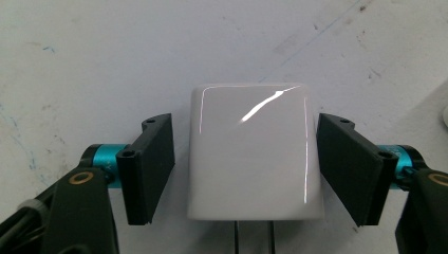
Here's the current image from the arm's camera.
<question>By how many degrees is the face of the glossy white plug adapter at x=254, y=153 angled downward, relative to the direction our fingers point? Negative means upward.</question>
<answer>-34</answer>
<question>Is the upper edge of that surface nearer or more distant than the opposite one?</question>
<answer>More distant.</answer>
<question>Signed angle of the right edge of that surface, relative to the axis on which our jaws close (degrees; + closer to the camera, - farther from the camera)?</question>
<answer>2</answer>
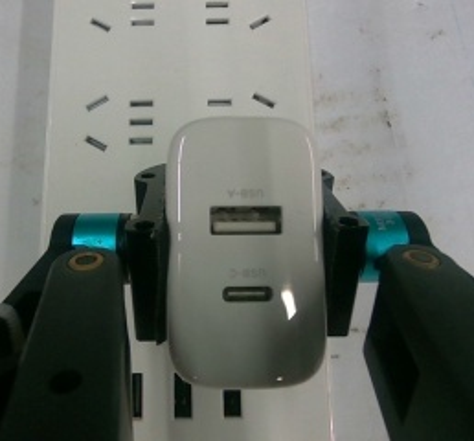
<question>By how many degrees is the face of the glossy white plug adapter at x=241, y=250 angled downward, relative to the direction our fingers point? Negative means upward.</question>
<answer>-26</answer>
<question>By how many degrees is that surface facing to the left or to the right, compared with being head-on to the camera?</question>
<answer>Right by 4 deg.</answer>
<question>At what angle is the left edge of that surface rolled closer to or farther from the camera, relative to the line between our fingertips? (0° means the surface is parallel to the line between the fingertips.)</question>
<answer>Farther by 3 deg.</answer>
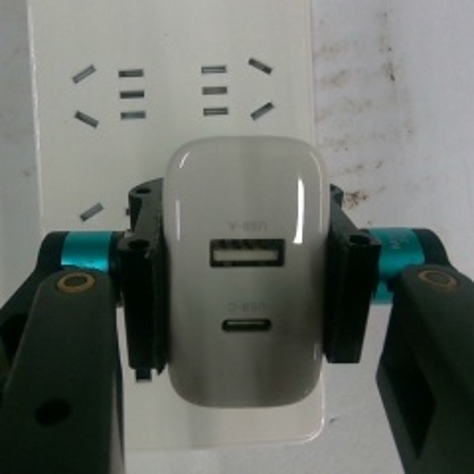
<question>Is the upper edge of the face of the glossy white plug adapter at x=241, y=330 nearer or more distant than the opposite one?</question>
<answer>Nearer.</answer>
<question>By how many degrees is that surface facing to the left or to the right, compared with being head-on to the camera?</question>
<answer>Right by 4 deg.</answer>
